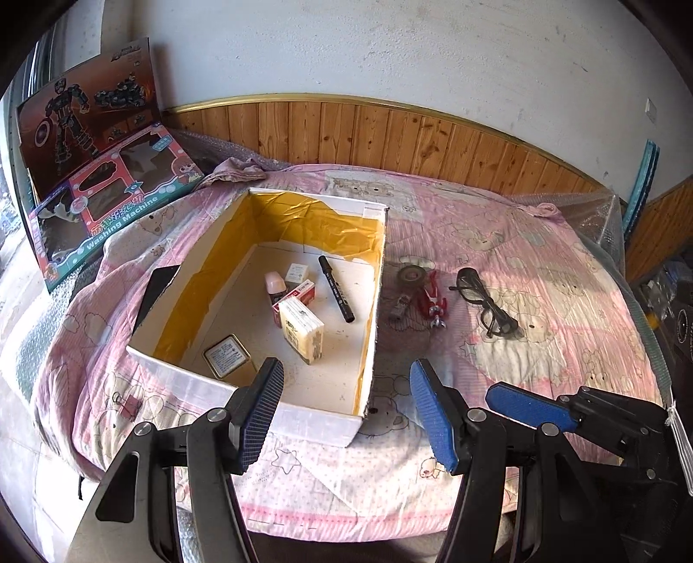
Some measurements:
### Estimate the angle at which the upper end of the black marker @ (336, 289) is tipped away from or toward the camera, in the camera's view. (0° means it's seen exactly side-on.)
37 degrees away from the camera

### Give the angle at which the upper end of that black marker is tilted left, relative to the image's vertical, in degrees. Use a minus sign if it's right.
26

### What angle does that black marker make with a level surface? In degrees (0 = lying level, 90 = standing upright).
2 degrees

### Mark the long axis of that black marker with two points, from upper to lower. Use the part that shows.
(320, 255) and (352, 322)

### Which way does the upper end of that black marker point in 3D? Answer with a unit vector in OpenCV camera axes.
x=-0.37, y=-0.71, z=0.60

